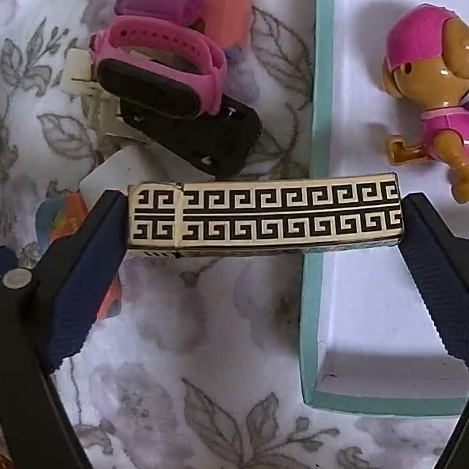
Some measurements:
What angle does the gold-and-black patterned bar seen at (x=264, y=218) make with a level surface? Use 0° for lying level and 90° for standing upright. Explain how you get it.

Ends: left (x=128, y=221); right (x=400, y=205)
Axis, right to left (right, down, forward): [-1.00, 0.04, 0.08]
Up: [-0.39, 0.05, -0.92]
Result: 18 deg

